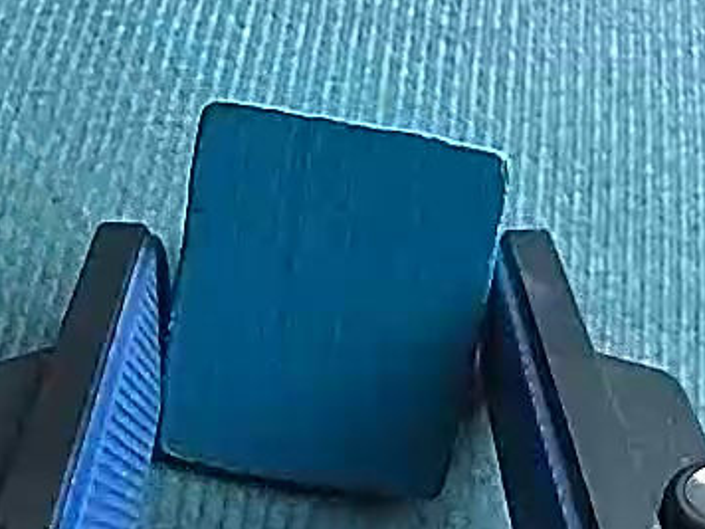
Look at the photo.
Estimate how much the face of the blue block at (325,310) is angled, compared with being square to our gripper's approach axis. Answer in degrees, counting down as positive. -11
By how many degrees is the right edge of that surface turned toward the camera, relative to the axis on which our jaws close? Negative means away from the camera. 4
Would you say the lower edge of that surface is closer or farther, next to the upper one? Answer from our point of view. farther
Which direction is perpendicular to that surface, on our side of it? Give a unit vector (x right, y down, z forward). [-0.03, 0.33, -0.94]
